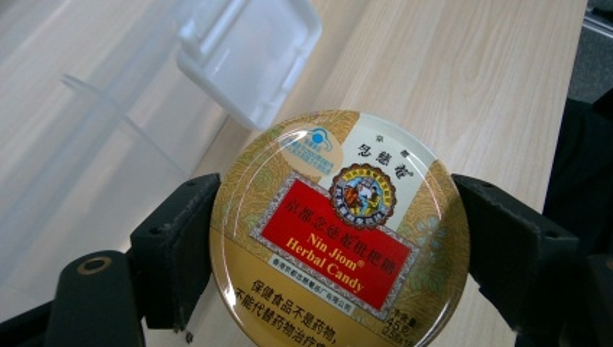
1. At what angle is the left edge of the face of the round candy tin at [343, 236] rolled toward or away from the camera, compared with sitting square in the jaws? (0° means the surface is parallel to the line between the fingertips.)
0°.
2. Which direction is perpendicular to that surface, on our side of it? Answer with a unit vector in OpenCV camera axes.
[0.00, -0.15, -0.99]
